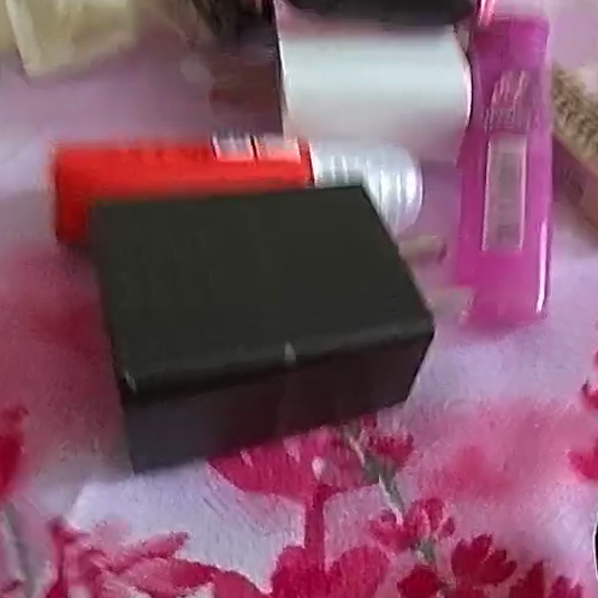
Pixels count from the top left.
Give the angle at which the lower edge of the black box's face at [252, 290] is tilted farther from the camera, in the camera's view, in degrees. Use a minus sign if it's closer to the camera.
-37
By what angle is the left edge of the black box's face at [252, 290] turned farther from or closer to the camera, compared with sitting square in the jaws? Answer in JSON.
{"direction": "closer", "degrees": 7}
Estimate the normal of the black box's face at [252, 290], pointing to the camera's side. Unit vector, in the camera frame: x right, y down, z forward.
(0.15, -0.59, -0.79)
